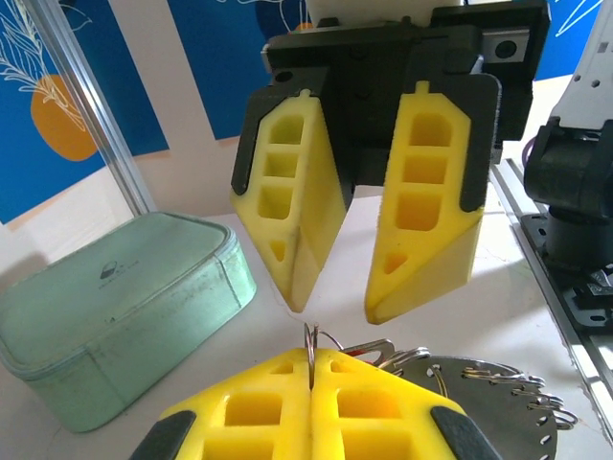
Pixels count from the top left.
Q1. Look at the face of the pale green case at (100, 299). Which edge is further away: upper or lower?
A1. upper

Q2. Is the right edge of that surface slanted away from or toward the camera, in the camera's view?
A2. toward

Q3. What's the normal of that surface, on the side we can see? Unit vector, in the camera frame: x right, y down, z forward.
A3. x=-0.22, y=-0.85, z=-0.48

